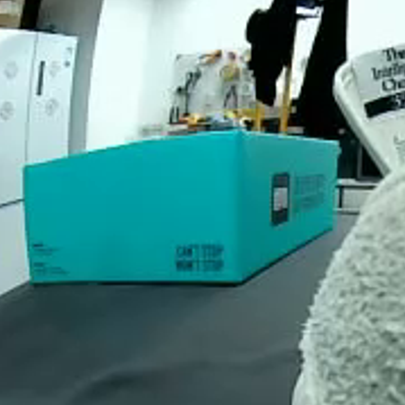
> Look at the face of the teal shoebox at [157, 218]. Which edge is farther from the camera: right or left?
Left
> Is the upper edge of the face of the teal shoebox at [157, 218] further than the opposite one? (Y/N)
N
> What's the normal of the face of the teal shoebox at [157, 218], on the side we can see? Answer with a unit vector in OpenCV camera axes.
(-0.49, 0.10, -0.87)
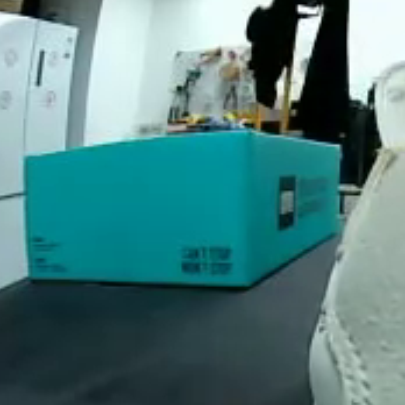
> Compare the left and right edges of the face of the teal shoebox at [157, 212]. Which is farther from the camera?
Left
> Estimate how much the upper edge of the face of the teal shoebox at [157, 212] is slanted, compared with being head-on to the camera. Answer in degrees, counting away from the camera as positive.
-8
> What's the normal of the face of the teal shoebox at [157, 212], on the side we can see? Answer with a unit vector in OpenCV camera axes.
(-0.46, 0.09, -0.88)
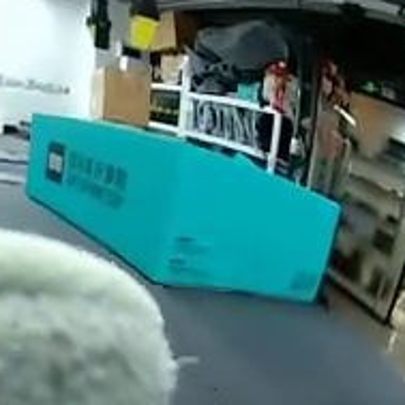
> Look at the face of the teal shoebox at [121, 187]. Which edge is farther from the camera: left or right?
Left
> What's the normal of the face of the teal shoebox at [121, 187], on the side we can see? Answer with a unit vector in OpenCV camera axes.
(-0.71, -0.12, -0.69)
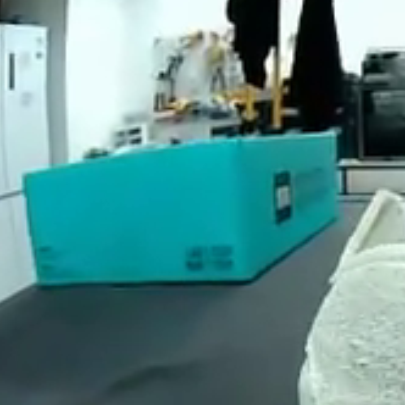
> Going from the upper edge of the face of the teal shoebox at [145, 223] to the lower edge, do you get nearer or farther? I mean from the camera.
Farther
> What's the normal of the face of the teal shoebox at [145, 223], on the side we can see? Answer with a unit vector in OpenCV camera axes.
(-0.47, 0.16, -0.87)
